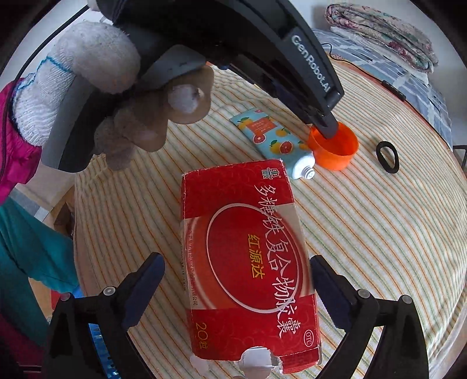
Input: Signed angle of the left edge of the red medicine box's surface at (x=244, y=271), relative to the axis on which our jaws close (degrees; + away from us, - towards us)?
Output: 6
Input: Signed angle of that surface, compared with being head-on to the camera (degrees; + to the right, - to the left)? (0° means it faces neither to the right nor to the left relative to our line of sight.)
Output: -3
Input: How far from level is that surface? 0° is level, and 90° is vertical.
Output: 3°
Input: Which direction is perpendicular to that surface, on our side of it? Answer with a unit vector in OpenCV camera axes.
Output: (-0.10, -0.49, -0.86)
